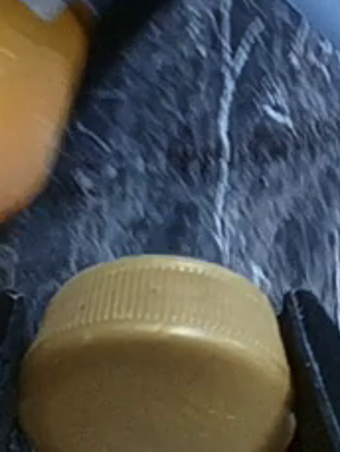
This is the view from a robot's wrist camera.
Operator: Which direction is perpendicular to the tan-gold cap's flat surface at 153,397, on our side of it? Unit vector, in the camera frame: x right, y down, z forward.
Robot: x=-0.02, y=0.49, z=-0.87
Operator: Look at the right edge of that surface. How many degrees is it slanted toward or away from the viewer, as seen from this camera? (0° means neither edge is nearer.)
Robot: Toward by 4 degrees
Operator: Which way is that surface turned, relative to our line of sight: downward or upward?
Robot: Down
